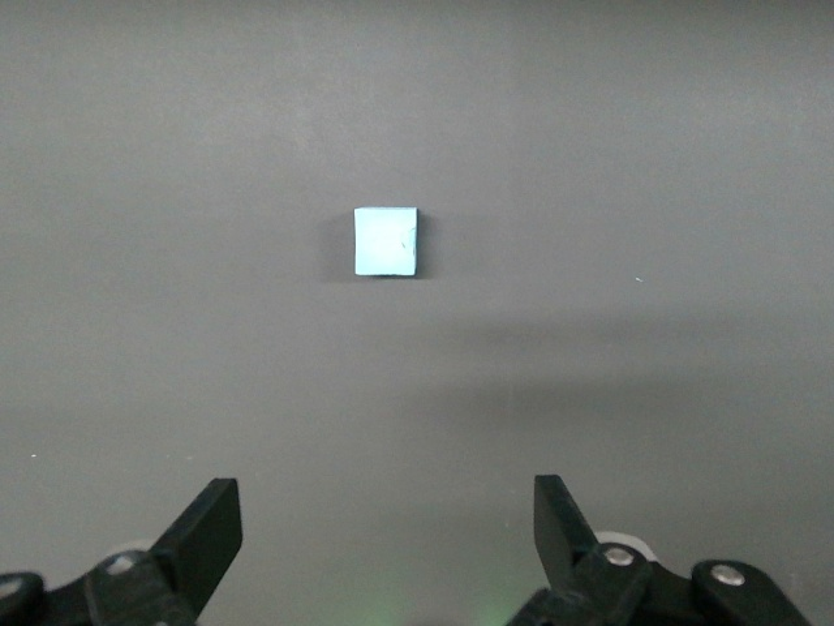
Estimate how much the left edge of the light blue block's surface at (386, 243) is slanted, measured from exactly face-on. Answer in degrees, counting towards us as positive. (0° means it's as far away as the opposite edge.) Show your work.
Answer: Normal (right, down, forward): (-0.02, 0.22, -0.97)
Result: -5
